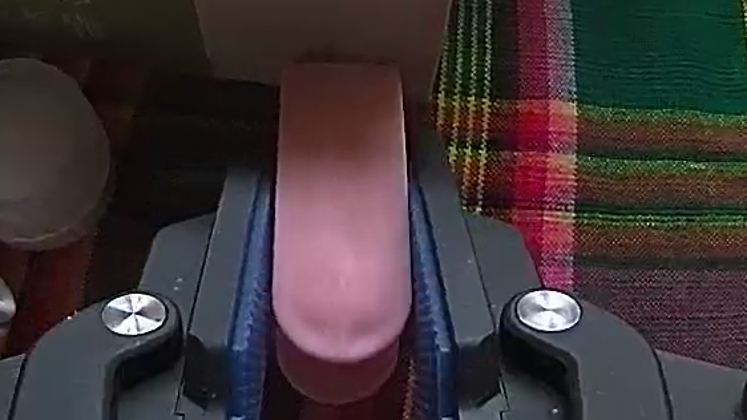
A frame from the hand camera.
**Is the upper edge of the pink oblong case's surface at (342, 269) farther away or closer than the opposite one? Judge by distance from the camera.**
Farther away

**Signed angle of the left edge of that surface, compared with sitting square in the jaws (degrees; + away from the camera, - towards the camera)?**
4

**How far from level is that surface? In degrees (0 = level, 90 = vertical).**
5°

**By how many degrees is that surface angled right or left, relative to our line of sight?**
3° left

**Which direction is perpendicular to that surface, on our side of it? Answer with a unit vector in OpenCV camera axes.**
(-0.02, -0.31, -0.95)

